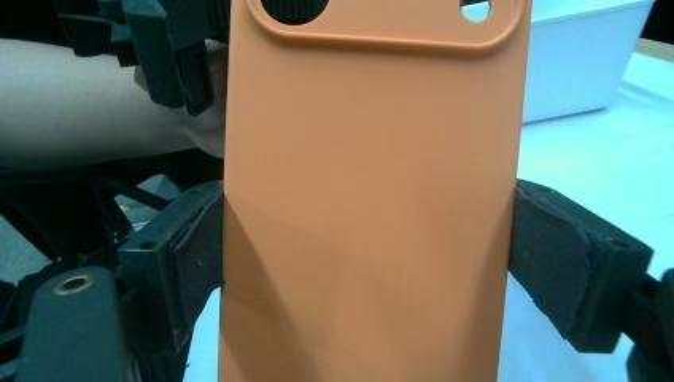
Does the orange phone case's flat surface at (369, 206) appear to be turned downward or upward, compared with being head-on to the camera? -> Down.
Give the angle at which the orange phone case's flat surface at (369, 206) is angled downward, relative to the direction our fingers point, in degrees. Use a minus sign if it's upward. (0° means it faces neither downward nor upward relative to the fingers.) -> -11
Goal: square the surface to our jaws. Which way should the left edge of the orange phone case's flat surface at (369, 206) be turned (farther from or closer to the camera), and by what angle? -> Turn it 2° closer to the camera.
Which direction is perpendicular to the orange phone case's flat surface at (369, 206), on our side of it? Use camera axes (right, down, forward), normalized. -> x=-0.03, y=0.11, z=-0.99
